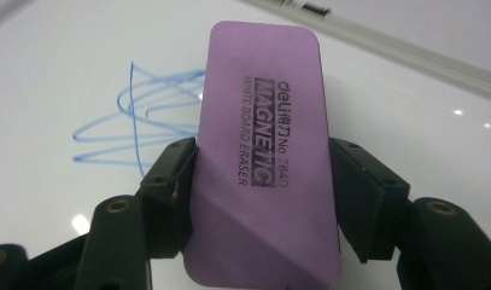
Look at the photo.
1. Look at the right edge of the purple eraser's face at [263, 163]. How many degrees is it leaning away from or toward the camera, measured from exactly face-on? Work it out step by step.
Normal (right, down, forward): x=0.04, y=-0.34, z=-0.94
Result: Away by 6 degrees.
